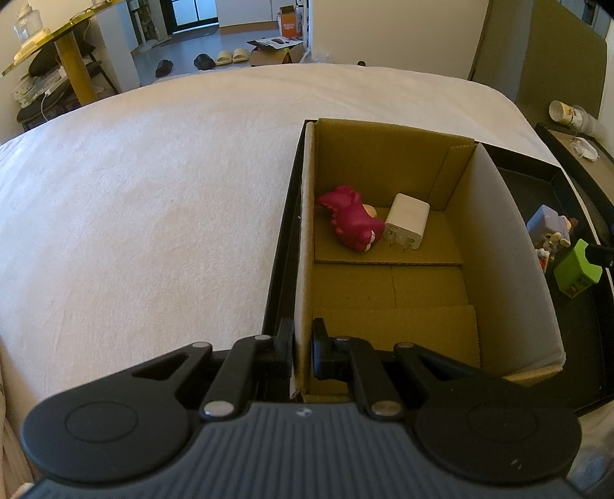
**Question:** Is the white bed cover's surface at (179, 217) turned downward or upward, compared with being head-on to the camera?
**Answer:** Up

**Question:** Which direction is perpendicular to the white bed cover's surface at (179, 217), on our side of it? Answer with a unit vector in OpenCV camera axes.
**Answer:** (-0.02, -0.54, -0.84)

